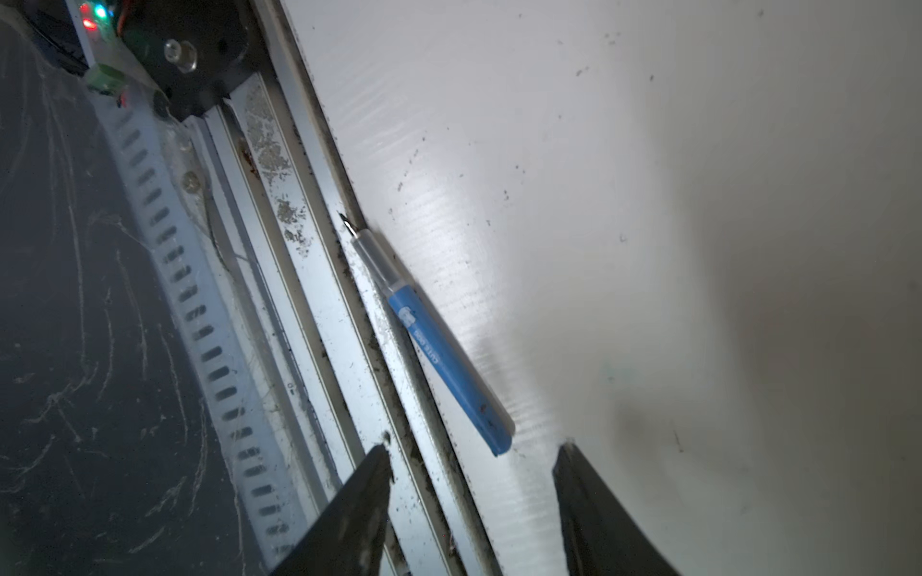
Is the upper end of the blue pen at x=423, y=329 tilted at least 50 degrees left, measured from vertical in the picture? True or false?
False.

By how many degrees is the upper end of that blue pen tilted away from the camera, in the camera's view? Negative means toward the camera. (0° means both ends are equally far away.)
3

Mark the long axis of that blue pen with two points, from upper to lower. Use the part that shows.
x=342, y=212 and x=507, y=450

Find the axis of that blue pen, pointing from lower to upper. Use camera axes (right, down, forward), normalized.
x=-0.60, y=-0.80, z=0.07

